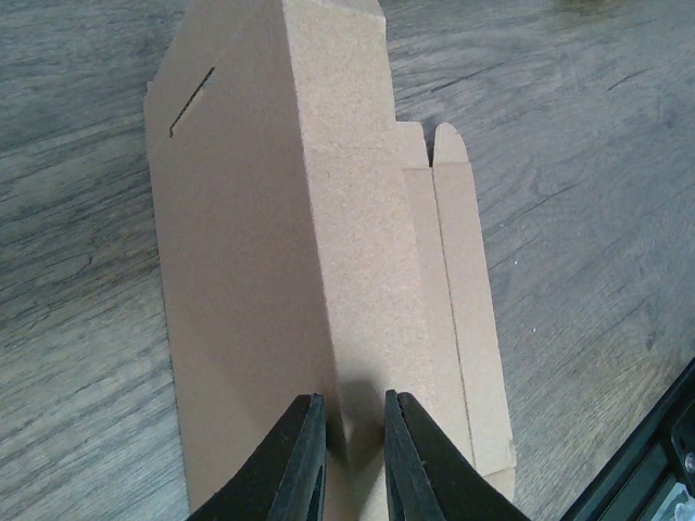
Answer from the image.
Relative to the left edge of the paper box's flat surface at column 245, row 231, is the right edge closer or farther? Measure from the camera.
closer
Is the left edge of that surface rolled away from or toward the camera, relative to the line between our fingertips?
away
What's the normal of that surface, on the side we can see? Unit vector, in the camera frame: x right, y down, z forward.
(-0.79, 0.08, -0.61)
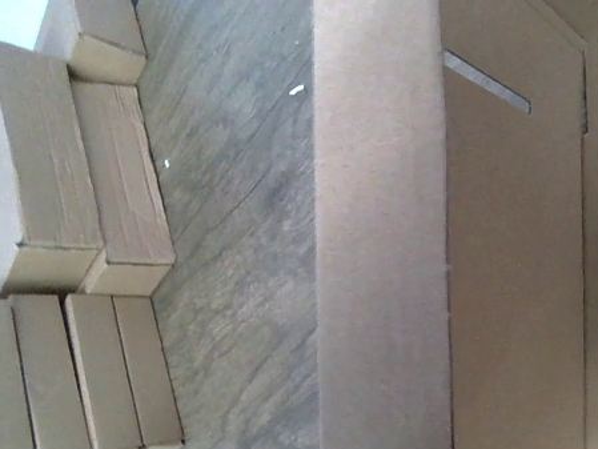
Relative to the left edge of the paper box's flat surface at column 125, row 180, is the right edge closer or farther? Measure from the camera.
farther
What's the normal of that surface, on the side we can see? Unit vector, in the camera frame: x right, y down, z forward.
(0.48, -0.53, -0.70)
